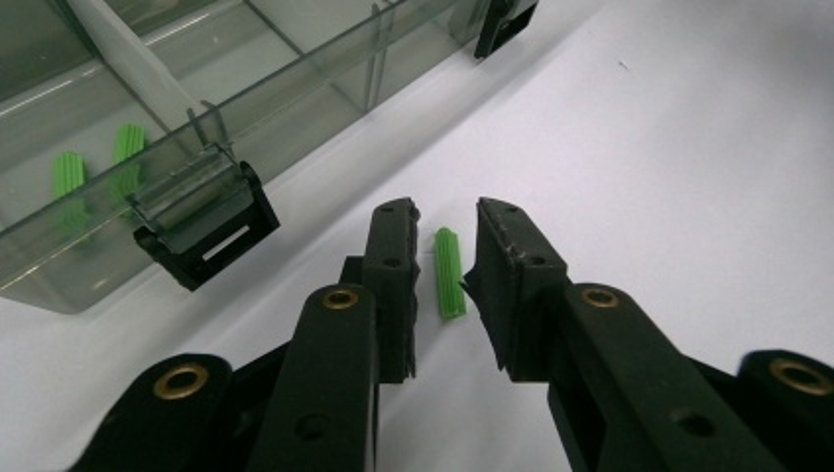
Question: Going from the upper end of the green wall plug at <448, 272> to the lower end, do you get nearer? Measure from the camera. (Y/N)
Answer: Y

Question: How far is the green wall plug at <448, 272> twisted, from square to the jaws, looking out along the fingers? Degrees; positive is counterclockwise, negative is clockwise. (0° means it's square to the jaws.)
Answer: 6

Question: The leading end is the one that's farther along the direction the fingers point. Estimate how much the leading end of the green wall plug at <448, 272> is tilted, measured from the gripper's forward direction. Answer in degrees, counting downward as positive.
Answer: -51

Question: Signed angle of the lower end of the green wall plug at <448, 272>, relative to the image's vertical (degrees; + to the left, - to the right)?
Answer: -6

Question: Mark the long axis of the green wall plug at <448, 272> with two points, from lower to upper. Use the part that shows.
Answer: <453, 319> and <443, 226>

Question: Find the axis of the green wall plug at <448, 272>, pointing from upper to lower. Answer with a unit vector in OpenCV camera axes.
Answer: x=0.08, y=0.92, z=-0.37

